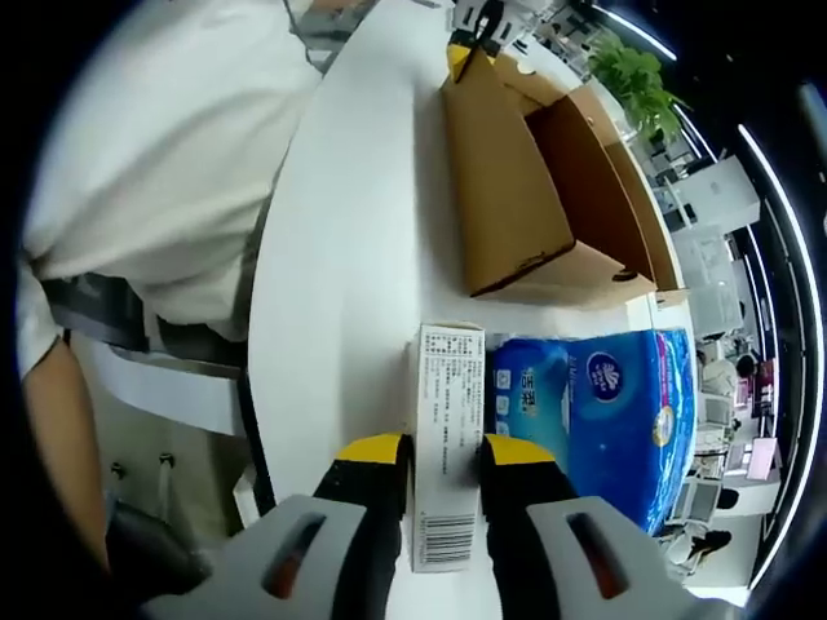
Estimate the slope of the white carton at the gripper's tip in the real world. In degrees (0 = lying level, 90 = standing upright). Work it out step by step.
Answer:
Ends: upper (x=451, y=325); lower (x=441, y=573)
Axis, lower to upper (right, down, forward): (0.06, -0.95, 0.29)
Up: (0.38, -0.23, -0.90)
Result: 1 degree
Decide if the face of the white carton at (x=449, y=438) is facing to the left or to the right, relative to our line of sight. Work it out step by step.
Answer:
Normal (right, down, forward): (0.15, -0.28, -0.95)
Result: right
